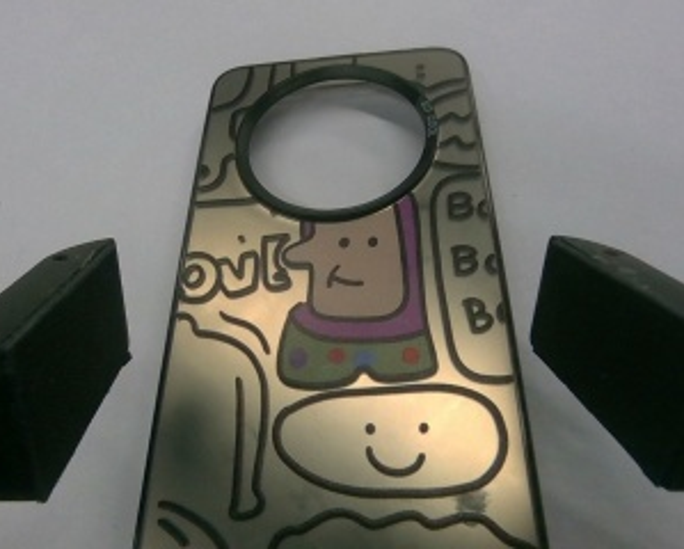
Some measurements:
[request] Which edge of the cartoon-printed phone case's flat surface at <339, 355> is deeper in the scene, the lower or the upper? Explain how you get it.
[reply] Normal (right, down, forward): [-0.05, -0.46, -0.89]
Result: upper
